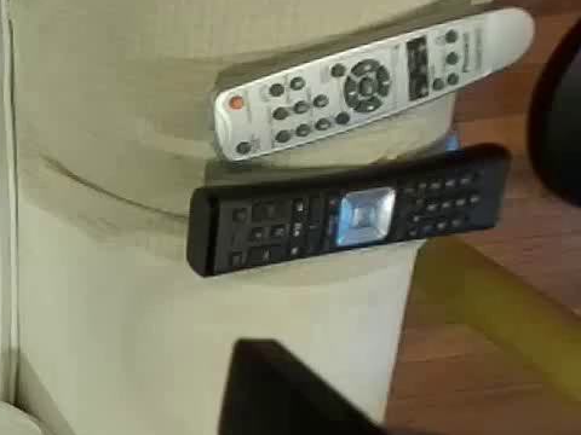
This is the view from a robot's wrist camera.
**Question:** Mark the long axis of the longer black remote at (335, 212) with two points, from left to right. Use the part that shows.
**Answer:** (184, 237) and (514, 183)

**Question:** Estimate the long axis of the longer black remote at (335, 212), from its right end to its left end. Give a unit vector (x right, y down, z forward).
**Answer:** x=-0.80, y=0.14, z=-0.58

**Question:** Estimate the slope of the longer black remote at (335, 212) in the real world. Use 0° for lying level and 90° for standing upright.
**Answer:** 9°.

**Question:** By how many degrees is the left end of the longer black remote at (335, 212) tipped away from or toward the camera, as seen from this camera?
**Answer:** Toward by 38°.

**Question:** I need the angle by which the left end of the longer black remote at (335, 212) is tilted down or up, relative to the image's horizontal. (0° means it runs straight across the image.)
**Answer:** Down by 9°.

